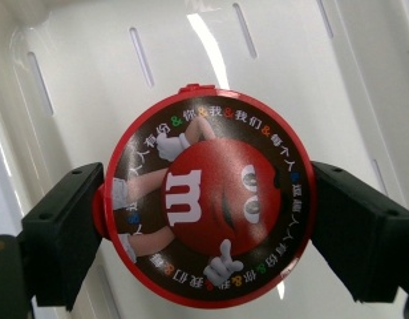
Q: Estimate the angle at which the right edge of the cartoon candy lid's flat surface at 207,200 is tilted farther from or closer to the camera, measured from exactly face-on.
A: 9 degrees farther
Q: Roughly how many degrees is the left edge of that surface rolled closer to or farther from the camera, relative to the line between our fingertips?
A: 3 degrees closer
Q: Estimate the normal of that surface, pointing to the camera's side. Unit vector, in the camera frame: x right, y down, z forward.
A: (0.15, -0.02, -0.99)
